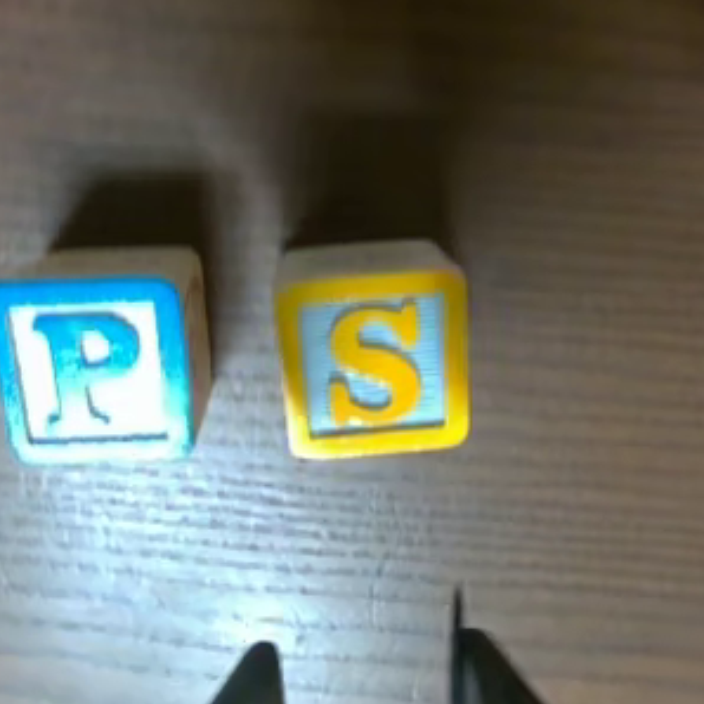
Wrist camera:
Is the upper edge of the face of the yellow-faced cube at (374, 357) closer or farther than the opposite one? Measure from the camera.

Closer

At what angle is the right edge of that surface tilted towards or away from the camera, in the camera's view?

6 degrees away

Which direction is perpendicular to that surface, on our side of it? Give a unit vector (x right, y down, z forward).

x=0.07, y=0.27, z=-0.96

